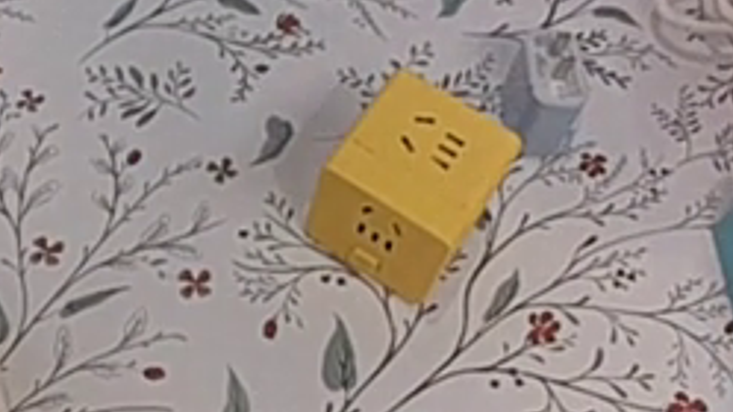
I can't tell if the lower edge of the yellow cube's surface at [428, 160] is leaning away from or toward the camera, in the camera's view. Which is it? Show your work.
Normal (right, down, forward): (0.16, -0.47, -0.87)
Result: toward
